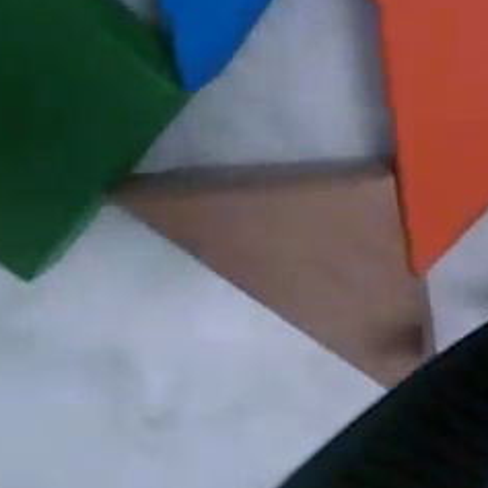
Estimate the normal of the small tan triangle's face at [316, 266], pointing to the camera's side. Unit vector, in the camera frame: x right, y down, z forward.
(-0.29, 0.41, -0.86)
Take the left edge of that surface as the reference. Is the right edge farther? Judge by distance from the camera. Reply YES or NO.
NO
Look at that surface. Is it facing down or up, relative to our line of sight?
down
